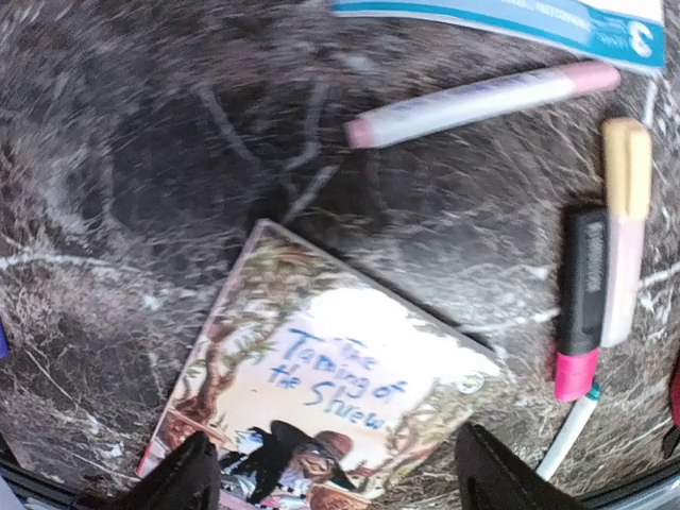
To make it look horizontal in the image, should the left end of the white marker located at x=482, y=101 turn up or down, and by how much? turn it 14° up
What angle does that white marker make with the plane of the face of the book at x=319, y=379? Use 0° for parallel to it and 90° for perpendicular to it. 2°
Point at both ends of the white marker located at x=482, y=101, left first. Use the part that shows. x=348, y=140 and x=619, y=73
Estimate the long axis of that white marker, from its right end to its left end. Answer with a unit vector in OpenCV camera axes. (-0.95, 0.32, 0.06)
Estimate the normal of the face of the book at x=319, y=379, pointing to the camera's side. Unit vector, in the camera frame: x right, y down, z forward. (-0.02, 0.25, -0.97)
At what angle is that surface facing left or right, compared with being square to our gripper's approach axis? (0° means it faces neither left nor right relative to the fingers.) 2° left
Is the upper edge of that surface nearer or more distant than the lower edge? nearer
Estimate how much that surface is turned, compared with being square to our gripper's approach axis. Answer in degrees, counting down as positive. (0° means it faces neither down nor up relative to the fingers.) -9
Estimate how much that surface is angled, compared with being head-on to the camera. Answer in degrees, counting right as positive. -5
